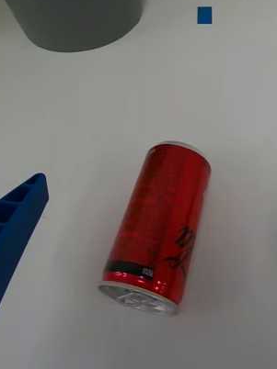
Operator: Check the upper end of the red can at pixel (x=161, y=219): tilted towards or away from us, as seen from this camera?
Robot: Away from us.
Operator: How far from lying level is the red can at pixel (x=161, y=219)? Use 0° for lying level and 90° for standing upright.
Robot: 0 deg.
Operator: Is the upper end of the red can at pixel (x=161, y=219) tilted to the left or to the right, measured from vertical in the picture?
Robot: To the right.
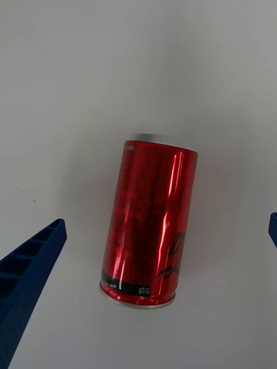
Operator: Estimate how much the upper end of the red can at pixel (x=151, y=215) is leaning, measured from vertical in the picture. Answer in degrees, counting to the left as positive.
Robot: -8
